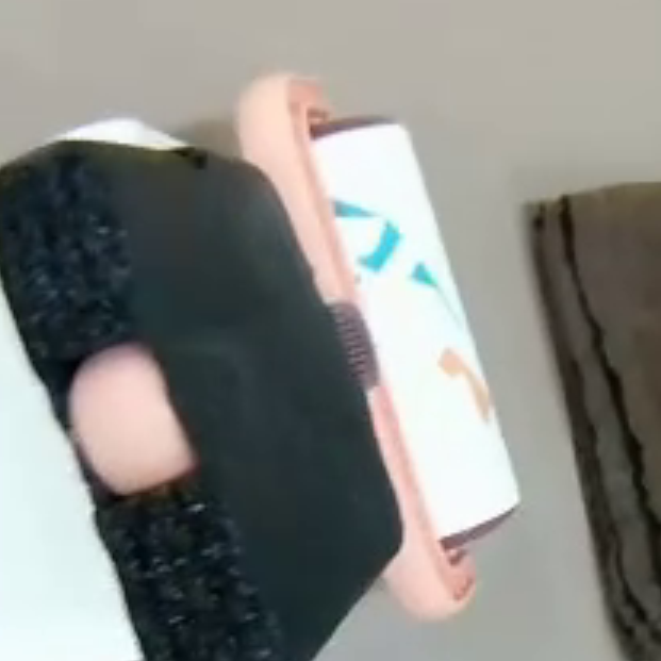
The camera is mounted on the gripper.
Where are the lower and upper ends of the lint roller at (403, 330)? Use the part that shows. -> (496, 598) and (309, 62)
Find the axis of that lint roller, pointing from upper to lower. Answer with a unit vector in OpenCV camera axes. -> x=0.34, y=0.94, z=0.02
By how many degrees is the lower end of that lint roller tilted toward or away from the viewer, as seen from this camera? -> away from the viewer by 2 degrees
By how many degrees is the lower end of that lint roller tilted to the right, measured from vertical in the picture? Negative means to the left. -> 19
